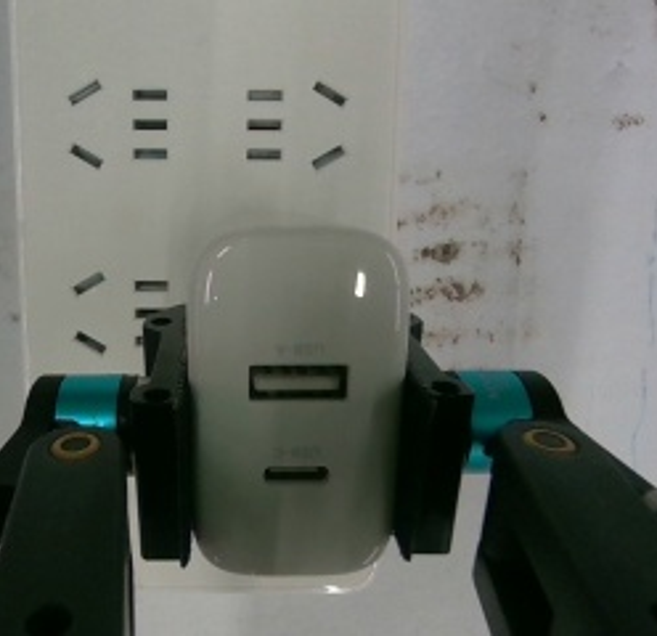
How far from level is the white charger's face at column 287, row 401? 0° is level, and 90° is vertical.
2°

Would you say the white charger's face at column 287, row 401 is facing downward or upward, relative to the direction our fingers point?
up

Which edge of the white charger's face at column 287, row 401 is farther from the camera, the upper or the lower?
lower

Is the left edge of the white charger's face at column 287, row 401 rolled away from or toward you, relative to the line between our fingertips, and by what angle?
away by 2°

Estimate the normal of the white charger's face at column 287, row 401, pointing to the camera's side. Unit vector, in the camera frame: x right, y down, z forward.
[0.17, 0.15, -0.97]

